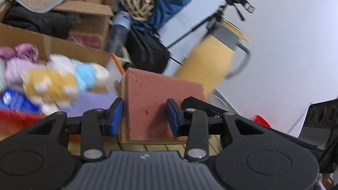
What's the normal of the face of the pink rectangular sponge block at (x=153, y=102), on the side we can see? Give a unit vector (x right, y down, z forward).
(0.48, -0.50, -0.72)

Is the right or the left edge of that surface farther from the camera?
The right edge.

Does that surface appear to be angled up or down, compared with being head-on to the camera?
Up.

